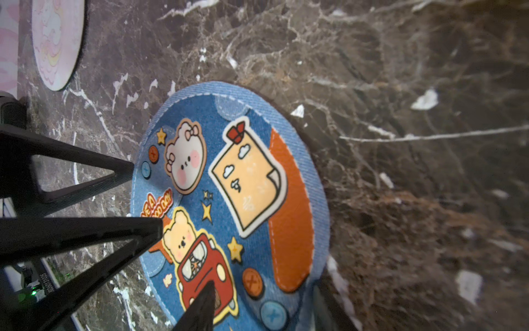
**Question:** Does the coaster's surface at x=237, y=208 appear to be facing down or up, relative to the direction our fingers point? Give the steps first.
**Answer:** Normal (right, down, forward): (-0.45, 0.06, -0.89)
Fingers: (0.00, -0.45, 0.90)
Result: Up.

